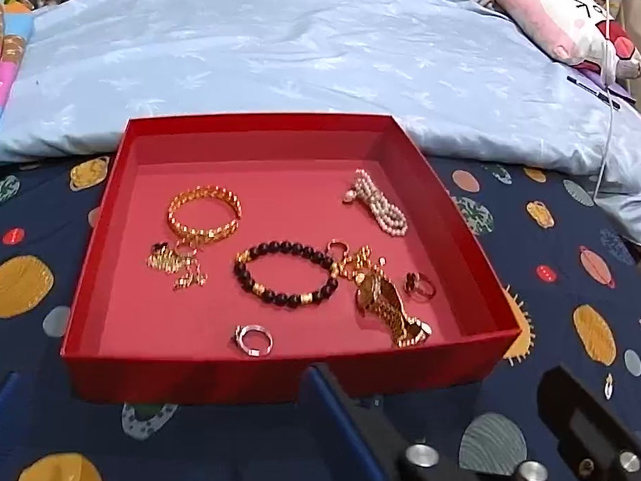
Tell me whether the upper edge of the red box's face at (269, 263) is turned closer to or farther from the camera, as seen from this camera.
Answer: farther from the camera
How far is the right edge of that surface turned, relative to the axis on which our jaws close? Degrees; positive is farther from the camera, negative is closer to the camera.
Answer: -7
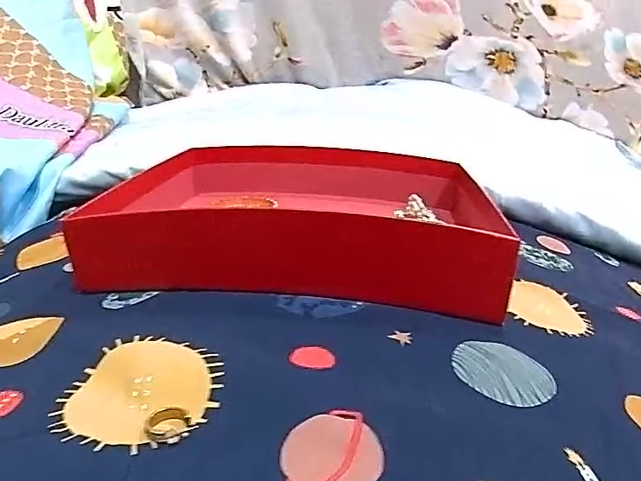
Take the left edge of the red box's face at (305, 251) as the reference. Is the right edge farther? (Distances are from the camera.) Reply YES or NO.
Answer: NO
